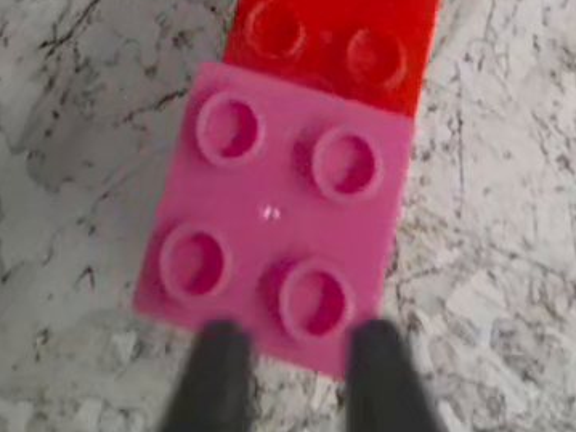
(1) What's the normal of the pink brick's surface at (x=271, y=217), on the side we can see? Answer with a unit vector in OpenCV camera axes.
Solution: [0.00, 0.02, -1.00]
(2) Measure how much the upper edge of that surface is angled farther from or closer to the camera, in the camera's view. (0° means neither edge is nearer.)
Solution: closer to the camera by 1 deg
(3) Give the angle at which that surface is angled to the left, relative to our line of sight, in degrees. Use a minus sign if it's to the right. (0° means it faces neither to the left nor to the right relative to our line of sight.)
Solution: 1
